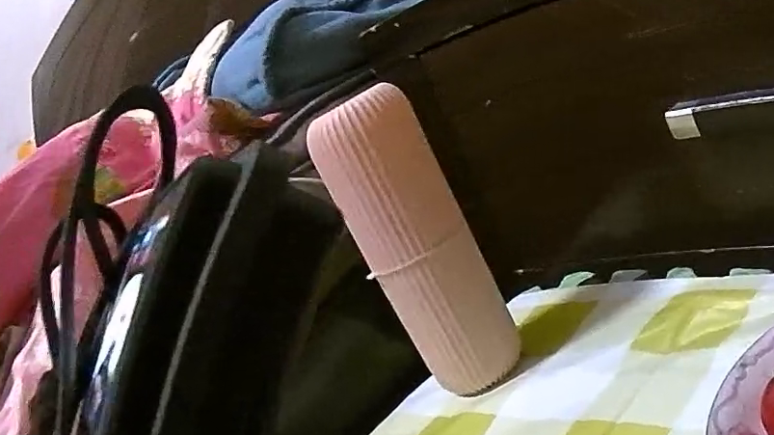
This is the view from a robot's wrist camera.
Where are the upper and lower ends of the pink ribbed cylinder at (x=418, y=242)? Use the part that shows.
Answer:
(x=348, y=98) and (x=493, y=387)
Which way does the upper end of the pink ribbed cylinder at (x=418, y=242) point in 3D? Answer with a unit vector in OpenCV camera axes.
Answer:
[-0.47, -0.87, -0.16]
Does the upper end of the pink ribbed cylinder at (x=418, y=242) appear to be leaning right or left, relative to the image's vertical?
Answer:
Left
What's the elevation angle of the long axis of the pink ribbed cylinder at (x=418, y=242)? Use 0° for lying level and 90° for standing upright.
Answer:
86°
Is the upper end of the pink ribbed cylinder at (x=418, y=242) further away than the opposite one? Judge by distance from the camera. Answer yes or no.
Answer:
No
